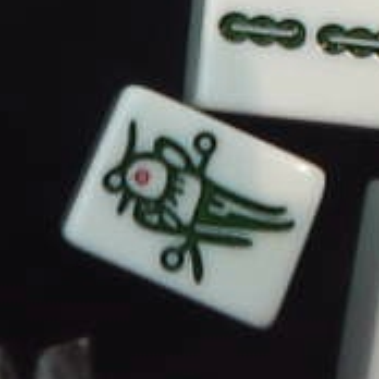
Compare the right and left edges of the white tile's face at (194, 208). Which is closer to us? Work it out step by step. Normal (right, down, forward): x=0.16, y=0.03, z=-0.99
Result: left
